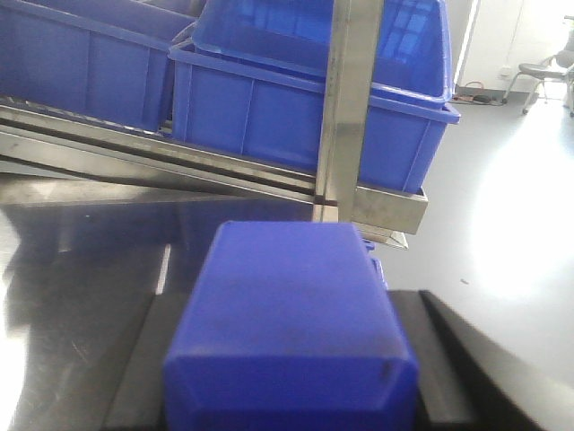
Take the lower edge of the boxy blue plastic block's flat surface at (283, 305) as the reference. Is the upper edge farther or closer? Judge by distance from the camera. farther
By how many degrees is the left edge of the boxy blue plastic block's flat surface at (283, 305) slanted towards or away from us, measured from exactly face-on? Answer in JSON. {"direction": "away", "degrees": 3}
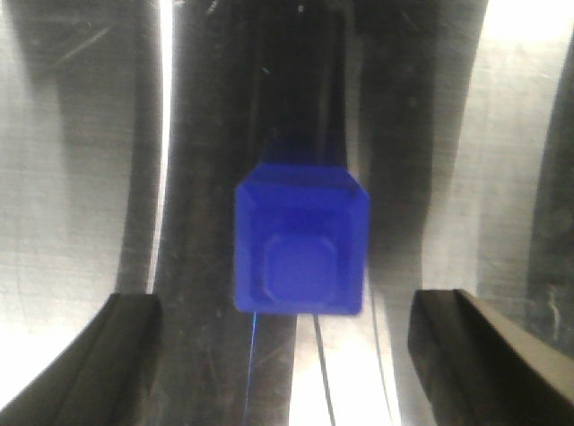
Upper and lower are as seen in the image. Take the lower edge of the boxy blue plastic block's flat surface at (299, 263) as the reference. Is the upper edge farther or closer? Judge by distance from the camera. closer
